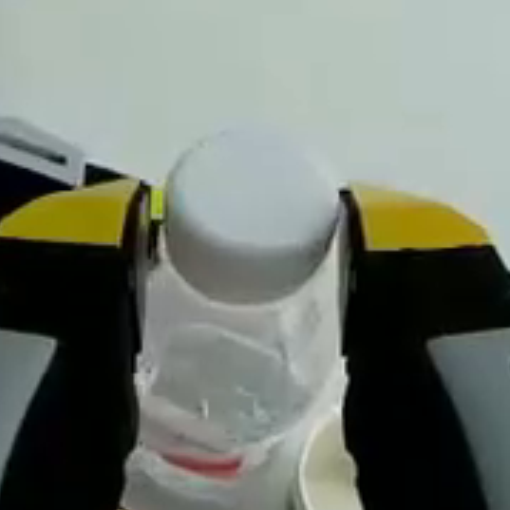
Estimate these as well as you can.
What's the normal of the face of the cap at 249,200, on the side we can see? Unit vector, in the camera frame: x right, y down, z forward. x=0.11, y=-0.27, z=-0.96
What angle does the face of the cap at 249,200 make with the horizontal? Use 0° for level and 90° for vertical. 18 degrees.
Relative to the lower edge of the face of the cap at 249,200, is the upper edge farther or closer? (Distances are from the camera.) Farther.
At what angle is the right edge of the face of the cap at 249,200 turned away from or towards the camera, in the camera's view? Away by 6 degrees.
